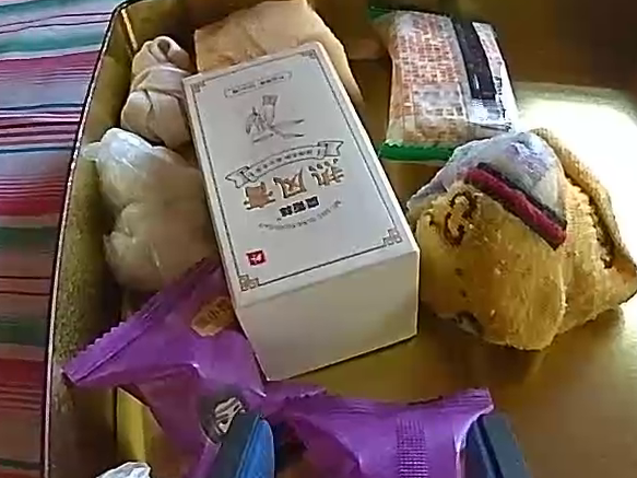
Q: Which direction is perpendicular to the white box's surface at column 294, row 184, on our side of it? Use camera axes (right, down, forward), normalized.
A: x=-0.12, y=-0.57, z=-0.82
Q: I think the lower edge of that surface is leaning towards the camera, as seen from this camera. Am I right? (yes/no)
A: Yes
